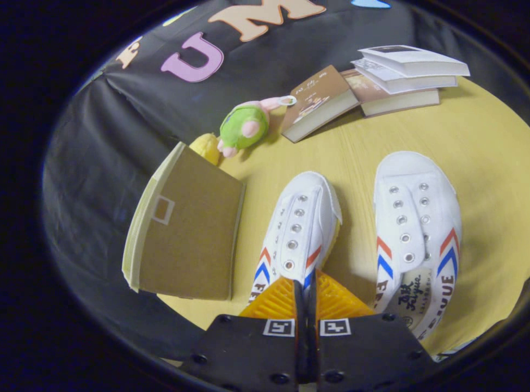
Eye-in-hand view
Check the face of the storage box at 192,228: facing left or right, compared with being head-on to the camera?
Right.
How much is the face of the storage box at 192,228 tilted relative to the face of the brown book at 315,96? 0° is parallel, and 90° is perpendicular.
74°.
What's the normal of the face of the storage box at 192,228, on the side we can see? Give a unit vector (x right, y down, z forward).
x=0.78, y=-0.25, z=-0.58
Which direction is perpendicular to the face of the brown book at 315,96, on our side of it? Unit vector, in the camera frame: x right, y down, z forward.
x=-0.81, y=-0.37, z=-0.46
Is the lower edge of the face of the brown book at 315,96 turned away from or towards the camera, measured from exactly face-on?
Towards.
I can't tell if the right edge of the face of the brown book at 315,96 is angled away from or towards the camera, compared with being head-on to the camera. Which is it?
Towards.
